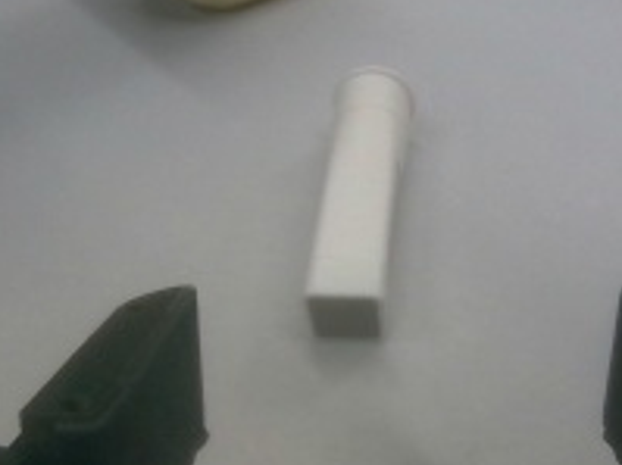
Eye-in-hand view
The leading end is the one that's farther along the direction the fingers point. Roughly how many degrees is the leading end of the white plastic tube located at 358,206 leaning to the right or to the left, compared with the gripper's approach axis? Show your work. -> Ends: upper 383,69; lower 335,337
Axis, lower to upper (right, down, forward): [0.17, -0.73, 0.66]
Fingers: [0.04, -0.23, 0.97]
Result: 10 degrees to the right
